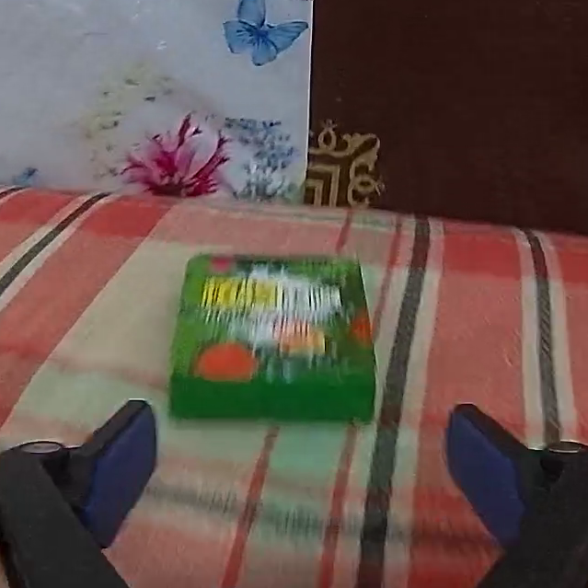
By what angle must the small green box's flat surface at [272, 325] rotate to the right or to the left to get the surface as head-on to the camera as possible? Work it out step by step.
Normal (right, down, forward): x=0.03, y=-0.80, z=-0.60
Result: turn it left by 1 degree
